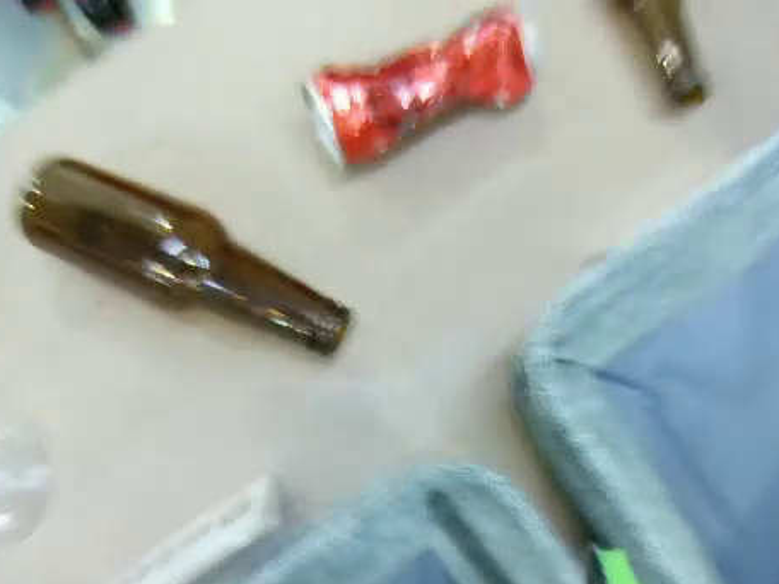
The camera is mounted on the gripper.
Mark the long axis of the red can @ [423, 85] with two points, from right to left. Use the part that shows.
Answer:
[533, 45] and [316, 131]
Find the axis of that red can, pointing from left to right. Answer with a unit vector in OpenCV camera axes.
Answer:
x=0.87, y=-0.46, z=0.20
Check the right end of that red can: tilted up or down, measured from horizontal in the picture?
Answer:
up
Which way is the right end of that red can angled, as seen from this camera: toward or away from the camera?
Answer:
away
